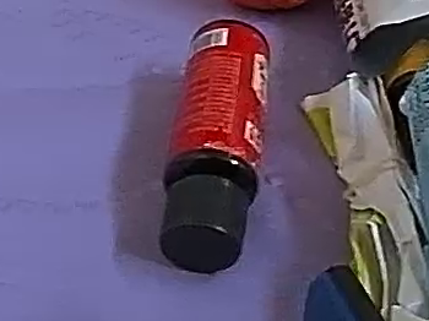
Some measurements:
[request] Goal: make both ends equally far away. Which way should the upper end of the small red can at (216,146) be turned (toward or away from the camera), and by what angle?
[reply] Turn it 38 deg toward the camera.
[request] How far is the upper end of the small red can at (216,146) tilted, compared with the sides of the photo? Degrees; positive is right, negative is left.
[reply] 9
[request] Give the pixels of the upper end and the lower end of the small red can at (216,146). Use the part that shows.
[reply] (235,20) and (194,271)
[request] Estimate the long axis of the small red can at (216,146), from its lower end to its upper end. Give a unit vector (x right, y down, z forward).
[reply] x=0.13, y=-0.80, z=0.59
